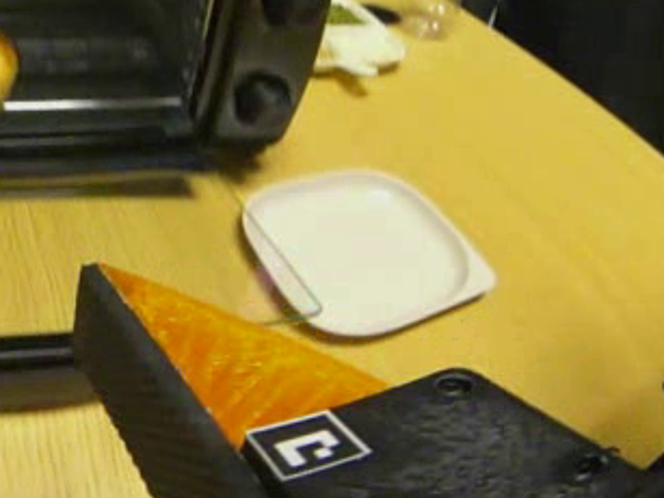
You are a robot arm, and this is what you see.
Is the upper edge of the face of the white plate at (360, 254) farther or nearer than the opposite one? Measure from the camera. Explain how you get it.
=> Normal (right, down, forward): x=0.35, y=-0.63, z=-0.69
Result: farther
